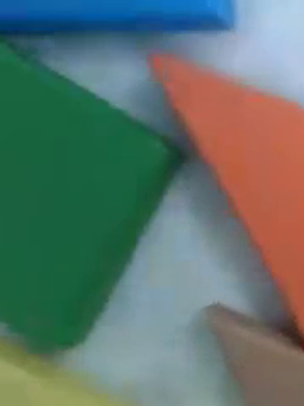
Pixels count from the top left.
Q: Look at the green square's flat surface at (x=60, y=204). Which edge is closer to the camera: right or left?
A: right
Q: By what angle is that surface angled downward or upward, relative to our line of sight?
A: 3 degrees down
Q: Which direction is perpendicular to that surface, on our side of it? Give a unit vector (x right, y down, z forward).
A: [-0.35, 0.03, -0.94]
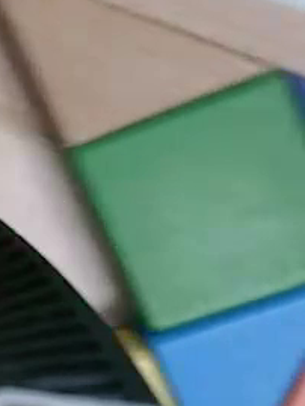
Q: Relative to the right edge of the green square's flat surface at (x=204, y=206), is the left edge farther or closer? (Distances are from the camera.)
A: closer
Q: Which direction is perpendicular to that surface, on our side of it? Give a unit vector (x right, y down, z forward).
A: [0.31, 0.37, -0.88]
